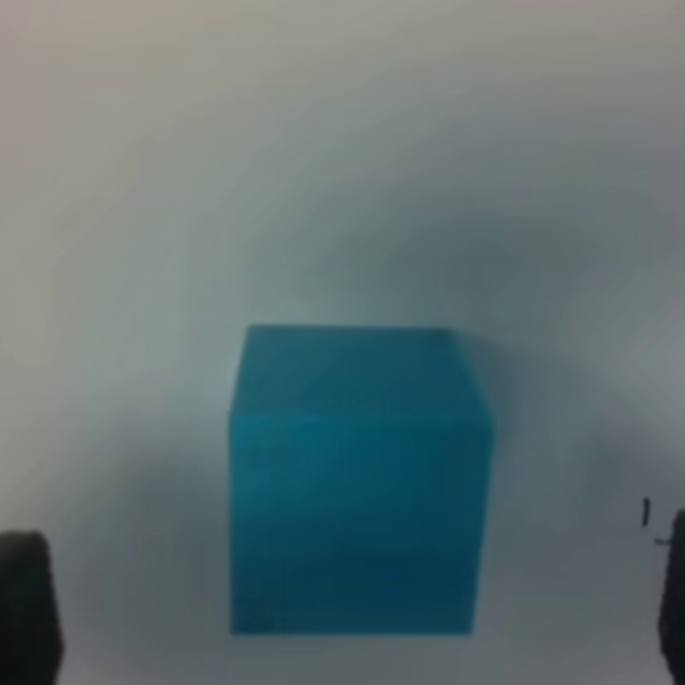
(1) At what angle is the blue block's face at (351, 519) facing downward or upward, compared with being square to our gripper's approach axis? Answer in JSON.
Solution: {"direction": "up", "degrees": 5}
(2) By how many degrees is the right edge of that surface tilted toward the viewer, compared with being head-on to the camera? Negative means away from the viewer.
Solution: -5
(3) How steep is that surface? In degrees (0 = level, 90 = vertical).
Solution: 4°
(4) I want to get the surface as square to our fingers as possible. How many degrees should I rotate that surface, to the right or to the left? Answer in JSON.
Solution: {"turn": "left", "degrees": 1}
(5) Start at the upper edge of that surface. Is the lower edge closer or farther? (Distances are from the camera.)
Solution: farther
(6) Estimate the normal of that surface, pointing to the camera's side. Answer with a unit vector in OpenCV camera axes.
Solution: [0.07, 0.30, -0.95]
